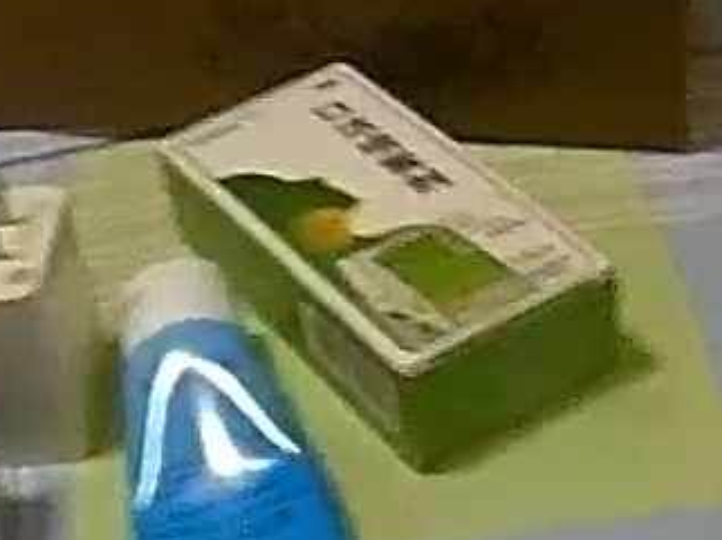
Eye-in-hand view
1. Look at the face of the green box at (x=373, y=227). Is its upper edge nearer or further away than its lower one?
further away
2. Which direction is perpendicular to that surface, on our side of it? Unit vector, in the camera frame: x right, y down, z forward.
x=-0.13, y=-0.77, z=-0.62
